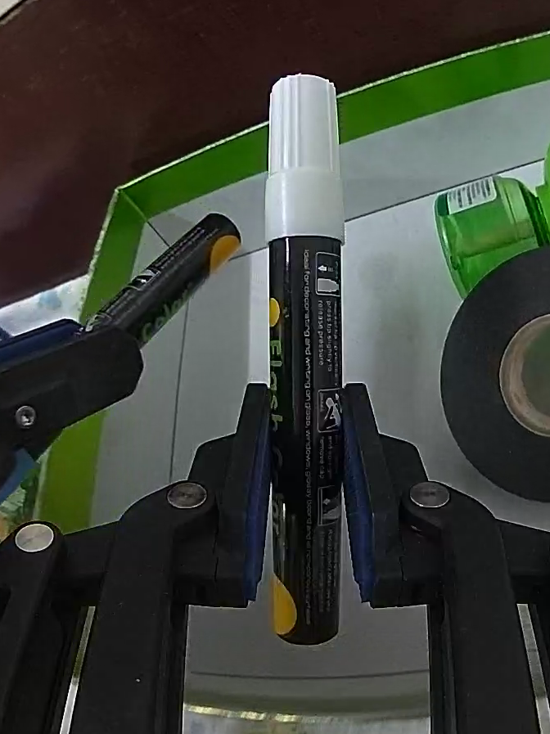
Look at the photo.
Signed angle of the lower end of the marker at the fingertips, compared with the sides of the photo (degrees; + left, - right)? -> 0
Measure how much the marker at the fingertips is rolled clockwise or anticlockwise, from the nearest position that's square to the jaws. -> 0 degrees
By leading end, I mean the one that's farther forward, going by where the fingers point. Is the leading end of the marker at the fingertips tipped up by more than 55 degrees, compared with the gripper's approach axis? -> yes
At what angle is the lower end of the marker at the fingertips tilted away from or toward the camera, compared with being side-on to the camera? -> 4 degrees away
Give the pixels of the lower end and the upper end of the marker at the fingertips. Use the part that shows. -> <307, 643> and <305, 75>
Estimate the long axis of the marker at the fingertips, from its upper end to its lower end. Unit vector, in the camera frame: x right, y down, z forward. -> [0.00, 1.00, 0.06]
